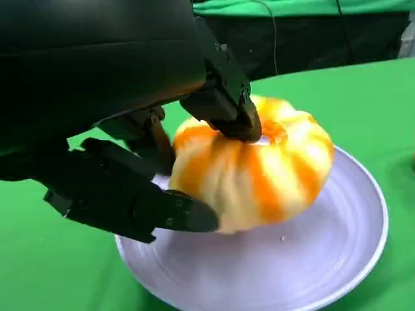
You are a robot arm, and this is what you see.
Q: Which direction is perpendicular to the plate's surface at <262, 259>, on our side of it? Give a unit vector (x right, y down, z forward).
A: (-0.13, -0.81, -0.57)
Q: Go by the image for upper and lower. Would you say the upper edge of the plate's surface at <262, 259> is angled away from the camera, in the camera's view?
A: Yes.
